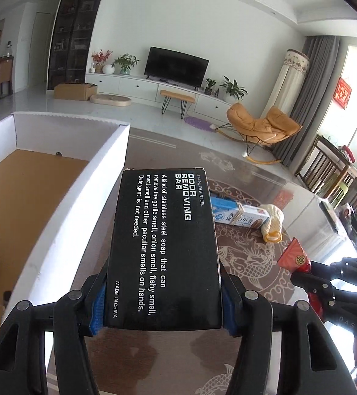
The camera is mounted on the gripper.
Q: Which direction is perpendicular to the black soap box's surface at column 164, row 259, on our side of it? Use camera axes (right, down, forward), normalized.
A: [0.06, -0.62, -0.78]
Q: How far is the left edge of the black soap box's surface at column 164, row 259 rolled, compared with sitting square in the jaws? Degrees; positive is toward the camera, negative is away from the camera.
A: -2
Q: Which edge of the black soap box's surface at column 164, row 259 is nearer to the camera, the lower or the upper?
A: the lower edge
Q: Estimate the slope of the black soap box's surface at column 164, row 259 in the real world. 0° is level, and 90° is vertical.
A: 17 degrees
